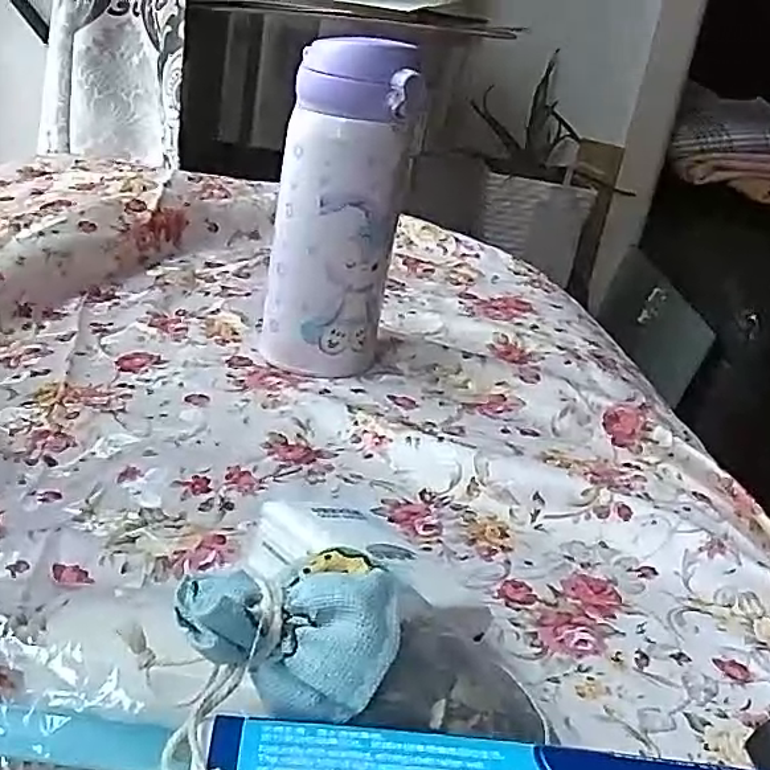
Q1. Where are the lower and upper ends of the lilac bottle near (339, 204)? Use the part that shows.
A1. (316, 375) and (364, 36)

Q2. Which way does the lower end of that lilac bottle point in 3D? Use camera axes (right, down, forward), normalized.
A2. [-0.14, 0.91, 0.39]

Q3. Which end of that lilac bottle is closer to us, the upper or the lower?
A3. the upper end

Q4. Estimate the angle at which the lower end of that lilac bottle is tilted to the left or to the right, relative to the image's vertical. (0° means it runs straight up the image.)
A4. 8° to the left

